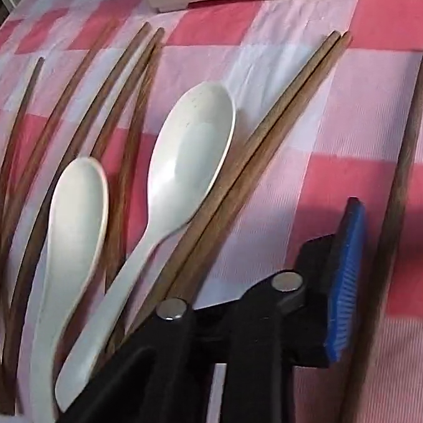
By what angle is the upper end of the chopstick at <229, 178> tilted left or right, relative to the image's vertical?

34° right

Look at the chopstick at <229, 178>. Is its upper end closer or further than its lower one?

further

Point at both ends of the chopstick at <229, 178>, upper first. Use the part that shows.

<340, 29> and <135, 334>

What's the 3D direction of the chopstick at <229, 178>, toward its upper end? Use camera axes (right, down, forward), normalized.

x=0.56, y=-0.82, z=0.13

